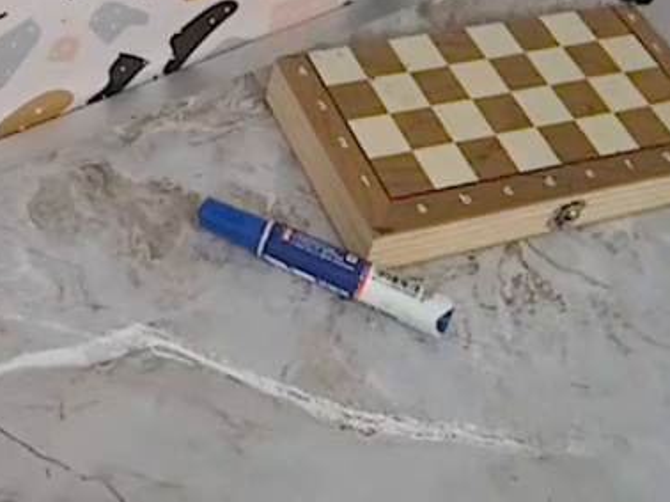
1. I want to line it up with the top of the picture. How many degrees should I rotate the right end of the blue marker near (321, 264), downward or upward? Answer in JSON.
{"turn": "up", "degrees": 25}
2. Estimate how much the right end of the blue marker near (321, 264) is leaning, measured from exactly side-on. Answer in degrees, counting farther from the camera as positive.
-5
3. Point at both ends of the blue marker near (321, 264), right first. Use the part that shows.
(449, 322) and (199, 208)
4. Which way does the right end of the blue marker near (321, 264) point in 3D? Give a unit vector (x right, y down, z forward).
(0.92, 0.39, -0.08)
